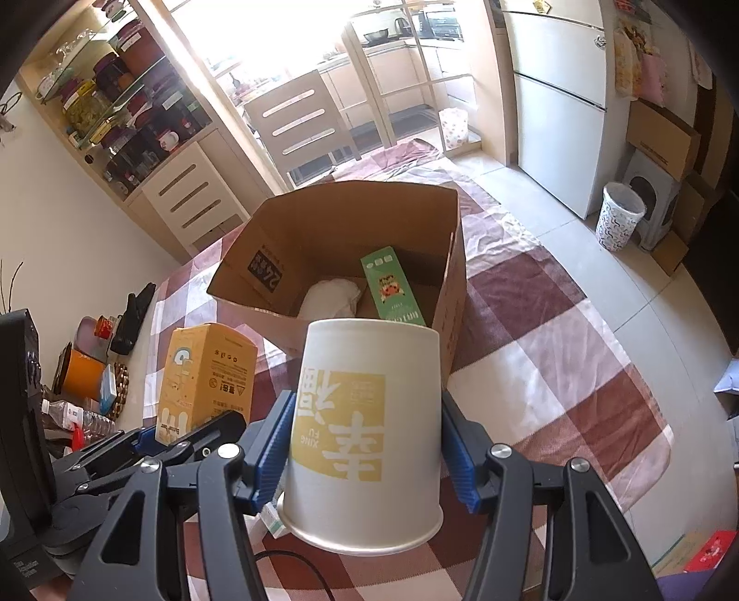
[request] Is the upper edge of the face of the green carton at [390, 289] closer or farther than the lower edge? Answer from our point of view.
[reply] Farther
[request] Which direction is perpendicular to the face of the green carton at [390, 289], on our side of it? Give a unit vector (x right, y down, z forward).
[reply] x=-0.28, y=-0.51, z=-0.81
